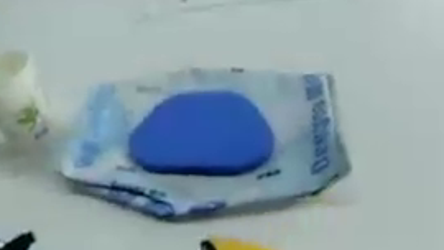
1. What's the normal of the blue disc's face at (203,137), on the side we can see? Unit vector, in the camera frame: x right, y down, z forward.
[-0.13, -0.60, -0.79]
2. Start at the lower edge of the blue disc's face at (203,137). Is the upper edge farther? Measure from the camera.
Yes
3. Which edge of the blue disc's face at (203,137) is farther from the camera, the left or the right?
Left
